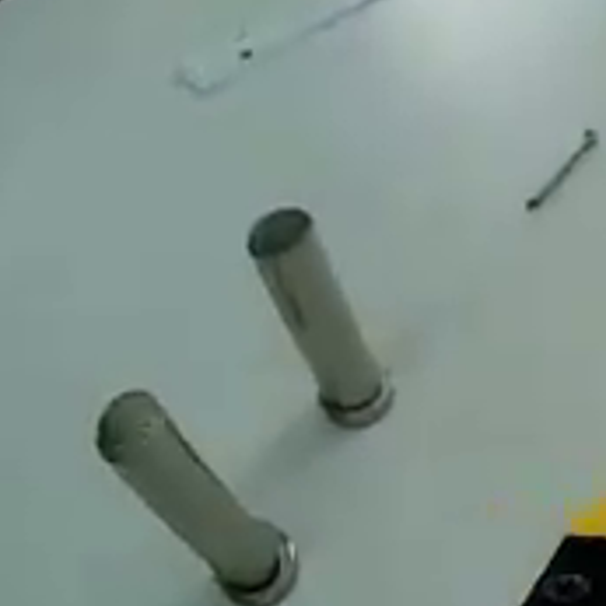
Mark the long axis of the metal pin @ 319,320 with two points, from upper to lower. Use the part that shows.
271,213 and 373,423

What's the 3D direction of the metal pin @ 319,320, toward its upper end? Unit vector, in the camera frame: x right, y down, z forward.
x=-0.35, y=-0.70, z=-0.62

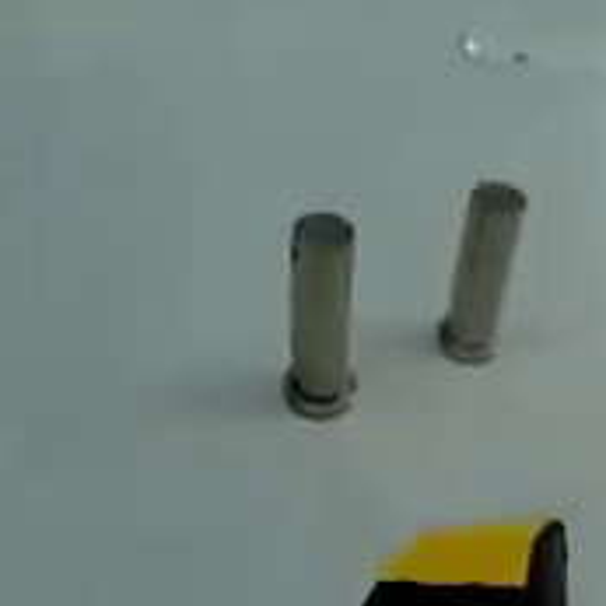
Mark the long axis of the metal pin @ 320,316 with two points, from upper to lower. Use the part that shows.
326,214 and 321,418

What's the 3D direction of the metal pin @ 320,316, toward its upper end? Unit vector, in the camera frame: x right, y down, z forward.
x=0.03, y=-0.77, z=-0.64

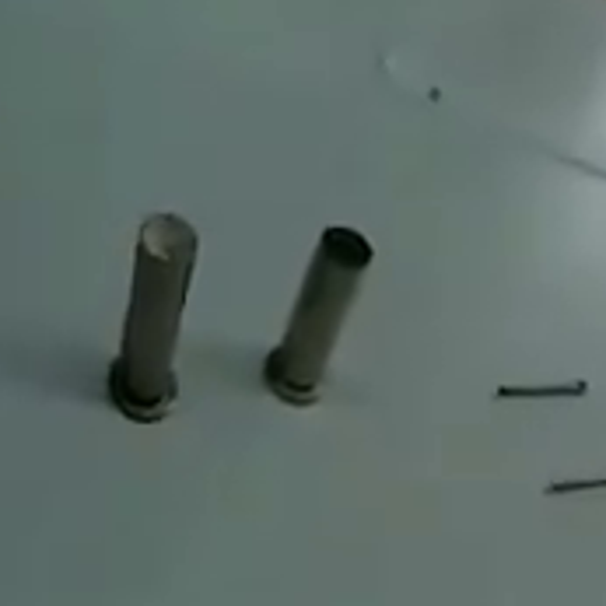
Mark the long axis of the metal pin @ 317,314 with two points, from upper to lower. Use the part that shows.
354,230 and 284,400

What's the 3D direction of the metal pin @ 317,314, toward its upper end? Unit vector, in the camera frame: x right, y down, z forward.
x=0.32, y=-0.70, z=-0.64

